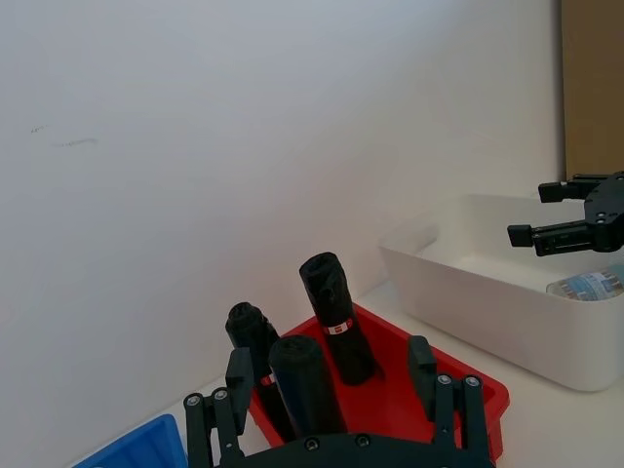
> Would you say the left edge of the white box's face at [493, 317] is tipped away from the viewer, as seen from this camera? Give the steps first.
Normal (right, down, forward): (-0.79, 0.48, -0.39)
Result: Yes.
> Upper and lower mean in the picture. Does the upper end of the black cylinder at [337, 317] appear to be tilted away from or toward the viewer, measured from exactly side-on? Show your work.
Ends: upper [314, 256]; lower [362, 382]
Axis, lower to upper (right, down, forward): (-0.32, -0.87, -0.38)
Result: Toward.
